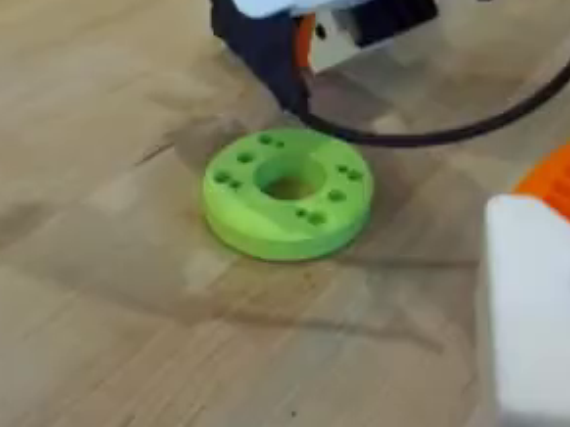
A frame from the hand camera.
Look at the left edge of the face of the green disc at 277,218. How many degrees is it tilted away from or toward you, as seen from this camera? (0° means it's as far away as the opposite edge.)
1° away
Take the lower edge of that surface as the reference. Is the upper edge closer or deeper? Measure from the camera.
deeper
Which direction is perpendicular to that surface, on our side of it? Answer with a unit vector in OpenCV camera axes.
x=-0.01, y=-0.70, z=-0.72
